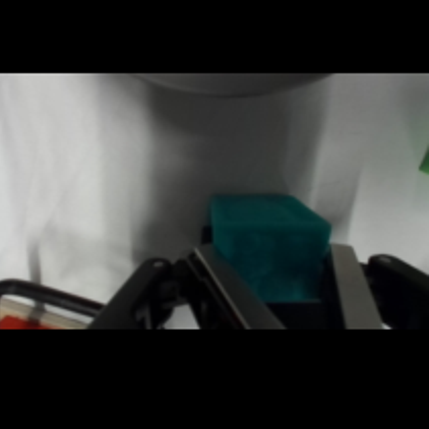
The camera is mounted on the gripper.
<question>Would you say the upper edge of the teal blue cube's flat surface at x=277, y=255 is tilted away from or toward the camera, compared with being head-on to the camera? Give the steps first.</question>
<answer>Normal (right, down, forward): (0.03, 0.23, -0.97)
Result: toward the camera</answer>
